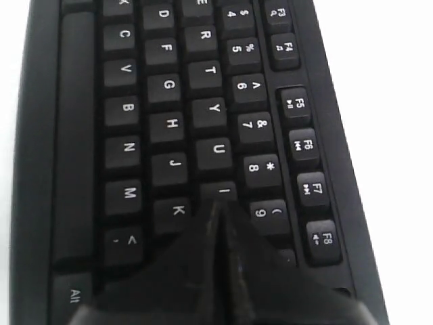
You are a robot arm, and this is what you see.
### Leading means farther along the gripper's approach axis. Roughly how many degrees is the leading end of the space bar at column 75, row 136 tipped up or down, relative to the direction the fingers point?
52° up.

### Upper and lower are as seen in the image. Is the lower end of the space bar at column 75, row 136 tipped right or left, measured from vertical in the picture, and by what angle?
1° left.

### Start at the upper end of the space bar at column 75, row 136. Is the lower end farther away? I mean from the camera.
Nope.

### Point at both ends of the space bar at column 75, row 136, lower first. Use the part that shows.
column 72, row 260 and column 77, row 10

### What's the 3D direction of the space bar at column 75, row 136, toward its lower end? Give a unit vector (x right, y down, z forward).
(0.11, 0.96, -0.26)

